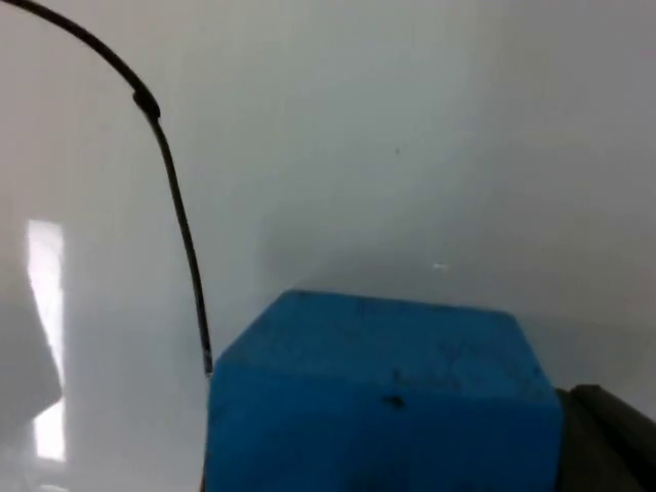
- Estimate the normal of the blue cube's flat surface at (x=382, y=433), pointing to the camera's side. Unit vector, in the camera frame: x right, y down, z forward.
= [-0.16, 0.05, -0.99]
